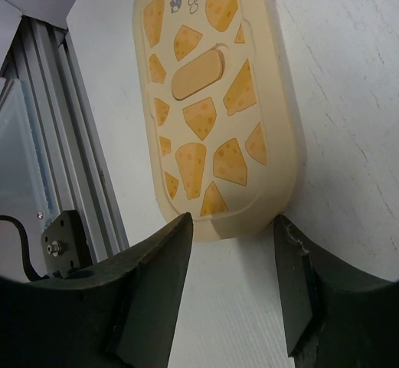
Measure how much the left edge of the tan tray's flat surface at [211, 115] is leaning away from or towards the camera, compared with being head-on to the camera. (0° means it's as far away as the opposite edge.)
41 deg away
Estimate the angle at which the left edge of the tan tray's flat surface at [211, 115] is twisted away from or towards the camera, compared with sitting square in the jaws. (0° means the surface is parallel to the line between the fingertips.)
34 deg away
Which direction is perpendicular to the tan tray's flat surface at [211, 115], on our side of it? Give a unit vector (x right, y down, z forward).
x=-0.67, y=0.01, z=-0.74
